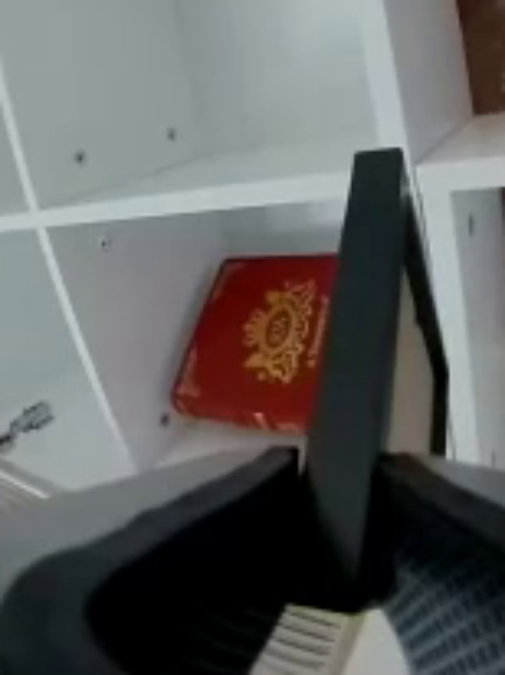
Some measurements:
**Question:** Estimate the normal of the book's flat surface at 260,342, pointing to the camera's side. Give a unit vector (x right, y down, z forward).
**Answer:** [-0.49, -0.43, -0.76]

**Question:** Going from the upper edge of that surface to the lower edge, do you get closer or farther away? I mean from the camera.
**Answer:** Closer.

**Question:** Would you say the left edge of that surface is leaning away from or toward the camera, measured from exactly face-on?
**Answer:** Away.

